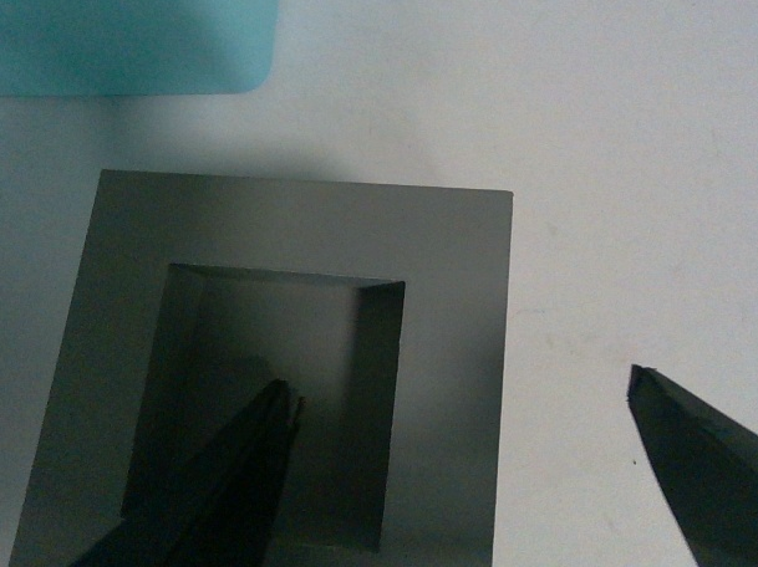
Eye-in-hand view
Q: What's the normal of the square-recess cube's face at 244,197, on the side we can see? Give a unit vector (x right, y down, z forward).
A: [-0.13, -0.20, -0.97]
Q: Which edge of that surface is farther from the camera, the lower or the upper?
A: Upper
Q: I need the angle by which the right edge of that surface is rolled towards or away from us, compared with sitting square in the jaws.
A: 6° towards
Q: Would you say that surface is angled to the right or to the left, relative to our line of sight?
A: Left
